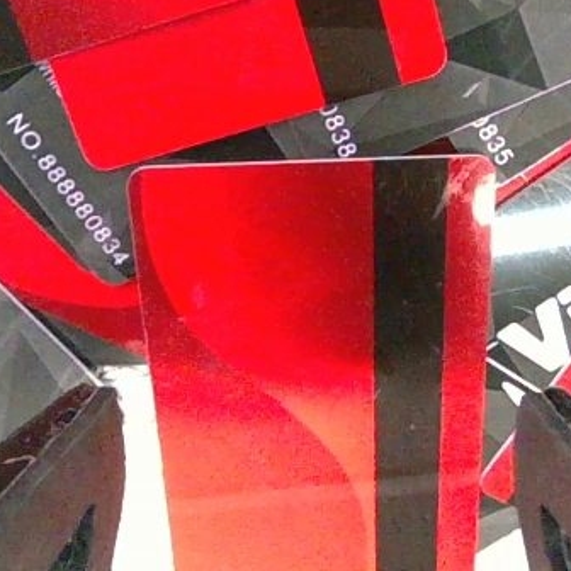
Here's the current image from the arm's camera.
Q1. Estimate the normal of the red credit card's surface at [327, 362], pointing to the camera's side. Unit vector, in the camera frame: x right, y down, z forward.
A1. (-0.01, 0.44, -0.90)

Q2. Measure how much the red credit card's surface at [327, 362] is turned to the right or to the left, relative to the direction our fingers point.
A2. To the right by 2 degrees.

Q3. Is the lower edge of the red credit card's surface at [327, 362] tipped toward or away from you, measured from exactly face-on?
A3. Away from me.

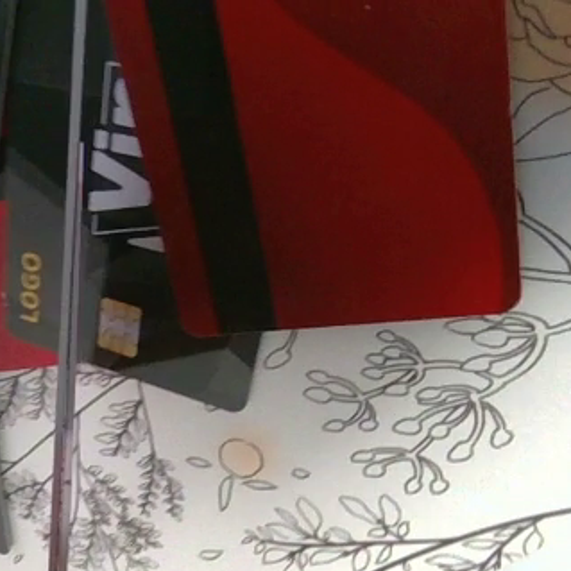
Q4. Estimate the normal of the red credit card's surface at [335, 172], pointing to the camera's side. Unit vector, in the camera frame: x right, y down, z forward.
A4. (-0.28, 0.35, -0.89)

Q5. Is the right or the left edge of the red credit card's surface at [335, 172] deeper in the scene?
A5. The left edge.

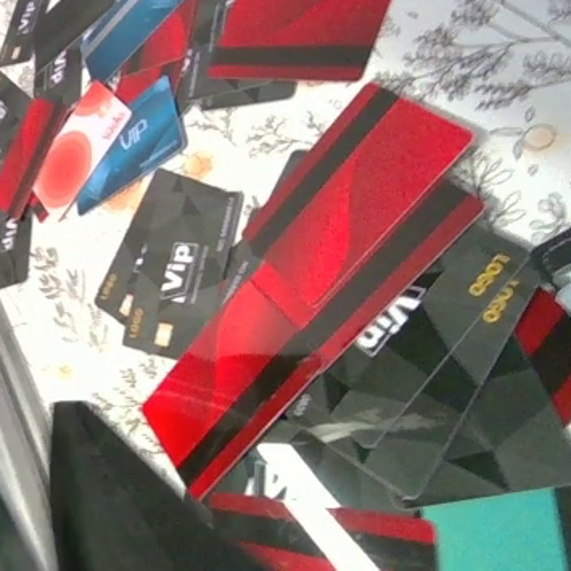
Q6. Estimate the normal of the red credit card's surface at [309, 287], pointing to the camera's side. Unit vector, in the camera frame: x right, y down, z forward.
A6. (-0.56, -0.25, -0.79)

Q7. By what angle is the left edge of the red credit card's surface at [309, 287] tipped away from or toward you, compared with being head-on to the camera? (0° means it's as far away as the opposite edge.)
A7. Away from me by 34 degrees.

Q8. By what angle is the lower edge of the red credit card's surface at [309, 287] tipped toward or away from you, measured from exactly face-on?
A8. Toward me by 17 degrees.

